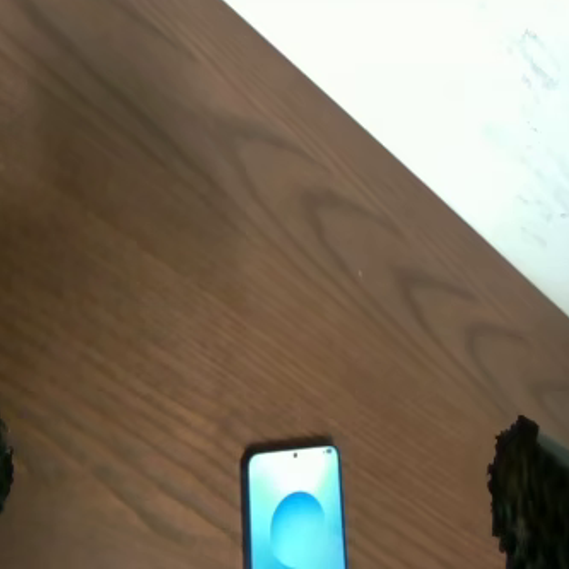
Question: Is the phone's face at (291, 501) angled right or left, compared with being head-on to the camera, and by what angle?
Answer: right by 35 deg

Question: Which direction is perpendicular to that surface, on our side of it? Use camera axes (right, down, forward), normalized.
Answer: [0.56, -0.19, -0.81]

